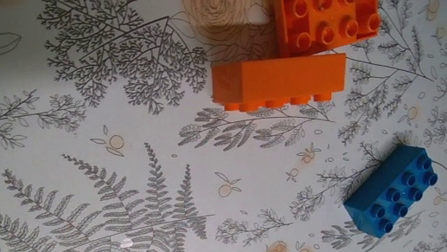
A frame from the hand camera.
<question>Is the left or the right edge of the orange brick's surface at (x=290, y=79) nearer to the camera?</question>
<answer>Left.</answer>
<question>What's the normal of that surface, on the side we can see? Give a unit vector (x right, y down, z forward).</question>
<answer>x=0.47, y=0.10, z=-0.88</answer>
